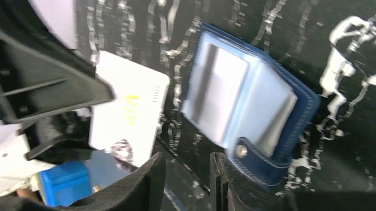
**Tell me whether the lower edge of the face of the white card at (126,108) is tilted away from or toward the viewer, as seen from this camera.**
away

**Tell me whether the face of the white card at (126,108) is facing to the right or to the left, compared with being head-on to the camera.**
left

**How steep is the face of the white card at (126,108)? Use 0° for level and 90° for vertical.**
36 degrees

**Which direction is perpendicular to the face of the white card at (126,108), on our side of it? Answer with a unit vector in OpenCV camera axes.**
(-0.29, 0.31, -0.91)

